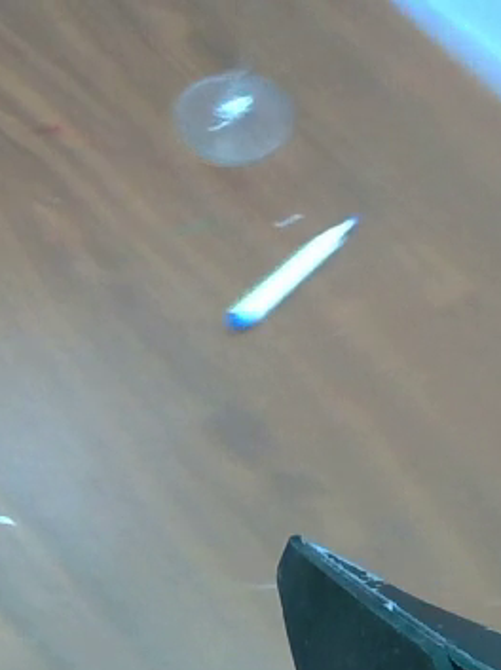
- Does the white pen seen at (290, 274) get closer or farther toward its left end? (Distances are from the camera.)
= closer
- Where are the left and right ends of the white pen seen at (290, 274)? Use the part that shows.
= (229, 328) and (356, 217)
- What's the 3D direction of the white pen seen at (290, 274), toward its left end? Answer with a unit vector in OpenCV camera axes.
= x=-0.63, y=0.57, z=-0.53
